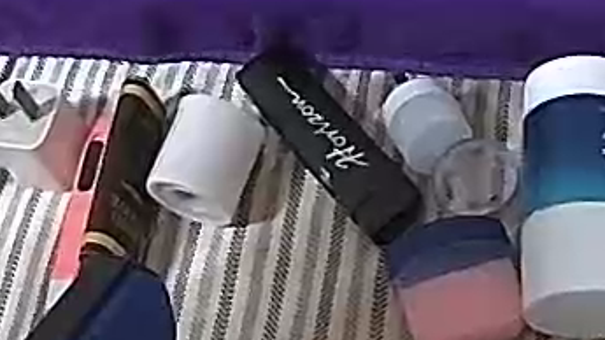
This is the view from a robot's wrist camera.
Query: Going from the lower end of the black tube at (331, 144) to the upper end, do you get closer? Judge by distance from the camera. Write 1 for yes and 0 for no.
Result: 0
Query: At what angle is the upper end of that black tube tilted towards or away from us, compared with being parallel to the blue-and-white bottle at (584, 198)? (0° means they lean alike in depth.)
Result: away from us by 5°
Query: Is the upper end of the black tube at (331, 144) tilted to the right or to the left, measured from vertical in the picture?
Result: to the left
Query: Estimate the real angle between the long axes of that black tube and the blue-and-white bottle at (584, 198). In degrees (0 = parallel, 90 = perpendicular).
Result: 38°
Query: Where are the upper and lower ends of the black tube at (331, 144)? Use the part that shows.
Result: (258, 53) and (405, 233)
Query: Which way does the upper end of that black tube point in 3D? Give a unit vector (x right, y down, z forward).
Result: [-0.52, -0.66, 0.54]
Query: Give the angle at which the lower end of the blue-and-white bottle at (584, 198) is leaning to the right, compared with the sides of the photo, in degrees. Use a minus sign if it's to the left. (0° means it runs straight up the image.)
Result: 4
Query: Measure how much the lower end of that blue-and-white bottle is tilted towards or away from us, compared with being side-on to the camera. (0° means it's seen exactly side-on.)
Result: towards us by 26°
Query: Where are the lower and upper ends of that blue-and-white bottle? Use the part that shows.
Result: (594, 339) and (574, 56)
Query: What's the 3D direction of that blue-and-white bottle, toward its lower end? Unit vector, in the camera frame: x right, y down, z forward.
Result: [-0.08, 0.89, -0.44]
